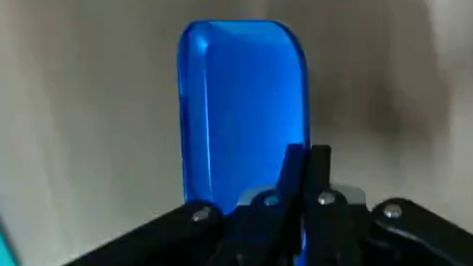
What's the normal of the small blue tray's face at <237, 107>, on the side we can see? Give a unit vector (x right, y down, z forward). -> x=-0.47, y=0.31, z=-0.83
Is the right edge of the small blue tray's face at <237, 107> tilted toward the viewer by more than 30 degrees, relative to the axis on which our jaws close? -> No
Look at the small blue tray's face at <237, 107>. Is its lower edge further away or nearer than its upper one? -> Further away
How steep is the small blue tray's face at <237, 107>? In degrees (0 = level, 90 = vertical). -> 19 degrees
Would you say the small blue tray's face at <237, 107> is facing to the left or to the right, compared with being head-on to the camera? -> Left
